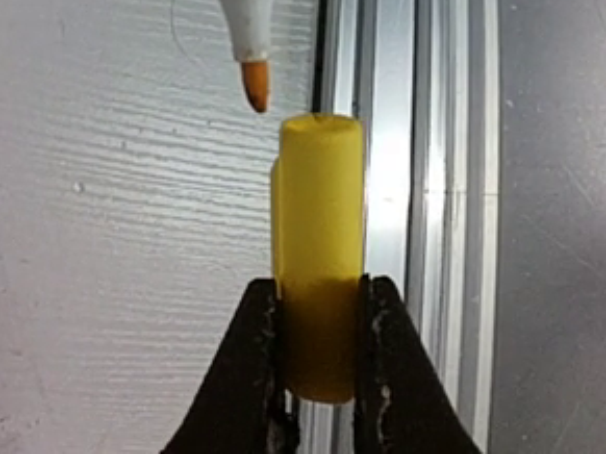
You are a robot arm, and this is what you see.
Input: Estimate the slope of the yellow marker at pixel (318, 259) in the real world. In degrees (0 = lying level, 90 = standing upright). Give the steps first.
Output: Ends: lower (317, 402); upper (319, 115)
Axis, upper to lower (right, down, forward): [-0.01, 0.95, 0.30]
Up: [0.40, 0.01, -0.92]
Result: 16 degrees.
